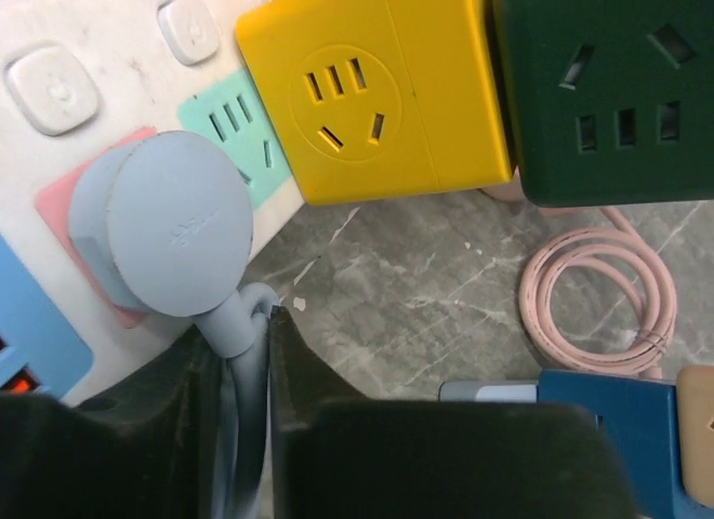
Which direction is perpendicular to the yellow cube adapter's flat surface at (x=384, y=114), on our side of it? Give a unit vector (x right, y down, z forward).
[-0.39, 0.59, -0.71]
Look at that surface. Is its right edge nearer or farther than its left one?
nearer
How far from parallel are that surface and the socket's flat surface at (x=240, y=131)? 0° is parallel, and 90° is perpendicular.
86 degrees
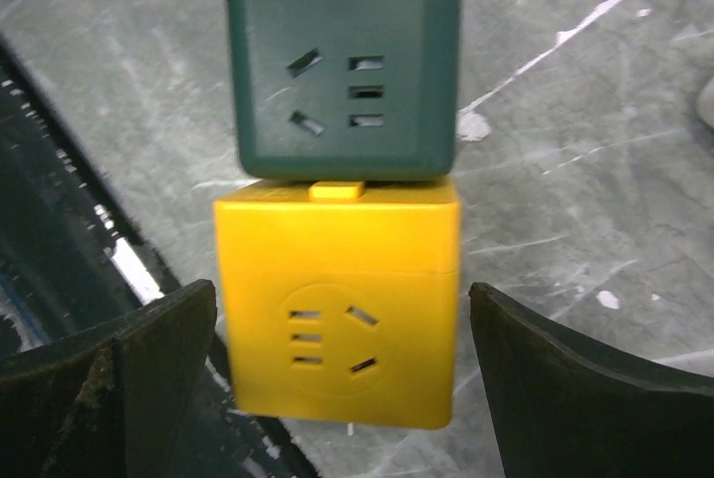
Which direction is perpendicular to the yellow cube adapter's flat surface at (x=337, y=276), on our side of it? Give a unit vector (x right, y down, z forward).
[-0.17, 0.24, -0.95]
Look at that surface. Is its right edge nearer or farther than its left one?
nearer
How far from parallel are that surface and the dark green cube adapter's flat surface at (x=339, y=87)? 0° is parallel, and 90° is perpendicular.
2 degrees
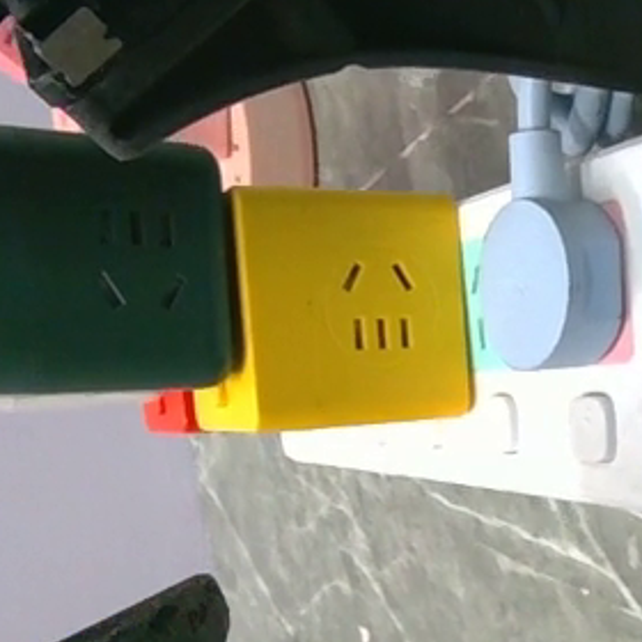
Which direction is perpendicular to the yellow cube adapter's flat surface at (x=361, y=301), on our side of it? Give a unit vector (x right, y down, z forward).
[0.44, -0.03, -0.90]
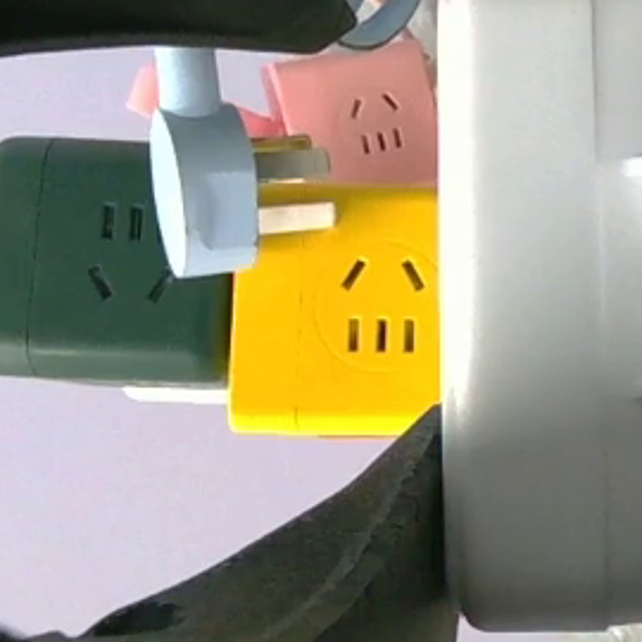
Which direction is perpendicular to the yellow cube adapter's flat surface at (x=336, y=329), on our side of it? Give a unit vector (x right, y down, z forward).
[-0.20, -0.09, -0.98]
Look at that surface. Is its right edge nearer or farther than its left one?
nearer
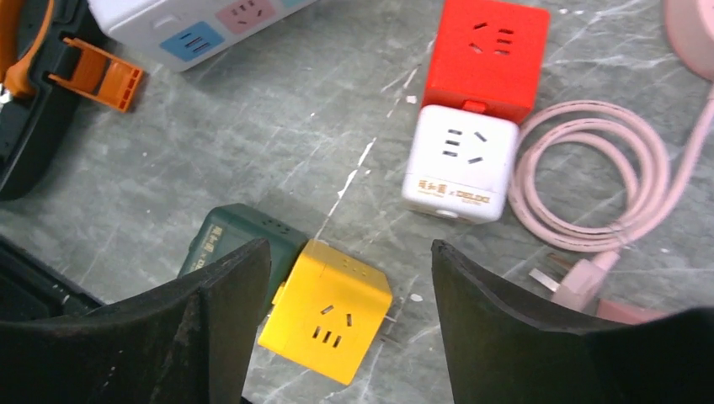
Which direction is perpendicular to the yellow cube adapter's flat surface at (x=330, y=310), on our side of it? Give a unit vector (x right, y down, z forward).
[0.02, 0.00, -1.00]
